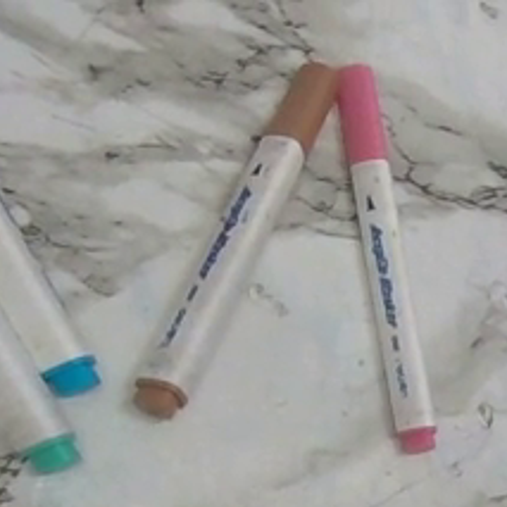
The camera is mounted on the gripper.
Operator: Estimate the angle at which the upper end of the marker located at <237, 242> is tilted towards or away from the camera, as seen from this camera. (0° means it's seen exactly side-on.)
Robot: Away by 29 degrees.
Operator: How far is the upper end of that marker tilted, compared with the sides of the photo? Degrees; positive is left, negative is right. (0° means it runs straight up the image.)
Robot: -26
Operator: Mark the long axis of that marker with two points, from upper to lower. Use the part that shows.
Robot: <324, 63> and <153, 416>
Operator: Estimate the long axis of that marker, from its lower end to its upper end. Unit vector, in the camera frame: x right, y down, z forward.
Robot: [0.40, -0.79, 0.46]
